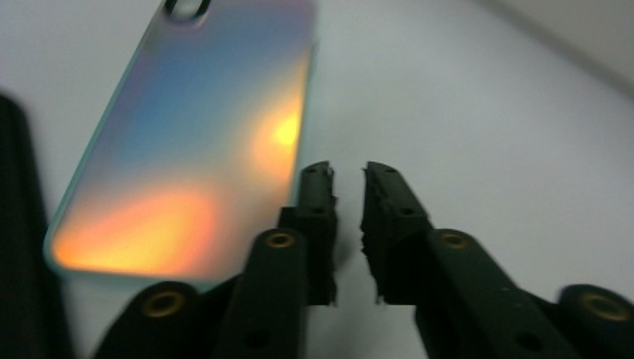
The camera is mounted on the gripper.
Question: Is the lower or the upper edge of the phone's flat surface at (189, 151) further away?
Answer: Upper

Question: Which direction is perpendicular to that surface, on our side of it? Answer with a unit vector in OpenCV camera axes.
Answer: [0.17, -0.47, -0.87]

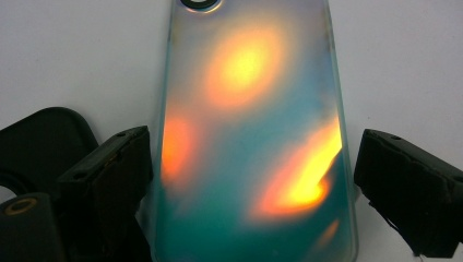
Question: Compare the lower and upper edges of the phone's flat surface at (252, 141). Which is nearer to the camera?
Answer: Lower

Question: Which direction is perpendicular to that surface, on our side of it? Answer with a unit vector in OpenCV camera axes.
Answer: [0.02, -0.28, -0.96]

